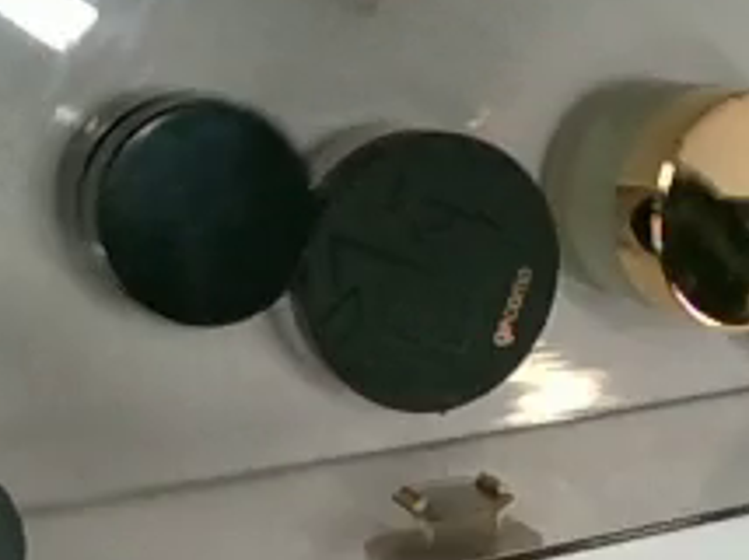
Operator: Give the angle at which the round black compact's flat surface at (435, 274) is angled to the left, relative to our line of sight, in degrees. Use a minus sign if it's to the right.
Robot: -27
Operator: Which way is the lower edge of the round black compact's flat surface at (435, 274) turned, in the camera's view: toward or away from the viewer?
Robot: Away.
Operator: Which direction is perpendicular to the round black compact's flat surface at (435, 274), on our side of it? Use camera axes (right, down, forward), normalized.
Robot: (0.41, 0.15, -0.90)
